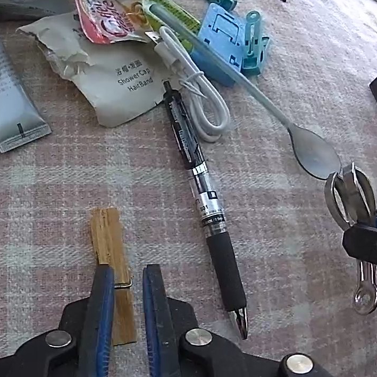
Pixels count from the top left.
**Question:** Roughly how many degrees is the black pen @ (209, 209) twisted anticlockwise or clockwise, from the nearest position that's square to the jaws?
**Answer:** 16 degrees anticlockwise

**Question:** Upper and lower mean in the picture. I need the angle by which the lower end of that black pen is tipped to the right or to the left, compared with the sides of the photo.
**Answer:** 16 degrees right

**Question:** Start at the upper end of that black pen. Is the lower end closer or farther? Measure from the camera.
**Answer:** Closer

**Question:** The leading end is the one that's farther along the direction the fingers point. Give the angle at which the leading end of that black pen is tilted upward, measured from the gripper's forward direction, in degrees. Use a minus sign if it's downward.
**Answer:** 57

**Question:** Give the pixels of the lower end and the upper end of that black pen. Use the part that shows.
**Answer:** (243, 339) and (167, 80)

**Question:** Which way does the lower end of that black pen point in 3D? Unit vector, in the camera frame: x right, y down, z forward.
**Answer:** x=0.28, y=0.93, z=-0.24

